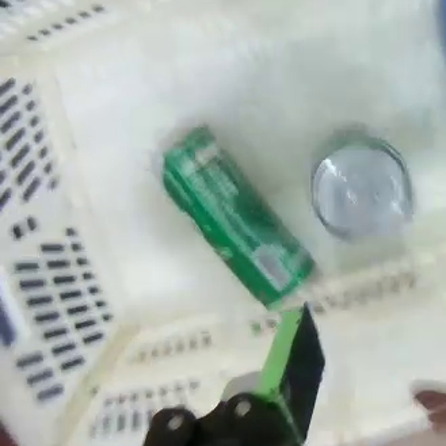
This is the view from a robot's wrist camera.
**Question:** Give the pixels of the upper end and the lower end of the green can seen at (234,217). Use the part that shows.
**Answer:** (178,141) and (293,290)

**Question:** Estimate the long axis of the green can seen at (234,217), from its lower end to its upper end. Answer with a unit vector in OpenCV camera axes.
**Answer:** [-0.62, -0.78, -0.04]

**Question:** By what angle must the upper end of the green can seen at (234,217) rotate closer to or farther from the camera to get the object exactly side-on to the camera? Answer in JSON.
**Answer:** {"turn": "farther", "degrees": 3}

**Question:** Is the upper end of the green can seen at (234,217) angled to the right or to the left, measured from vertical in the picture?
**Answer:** left

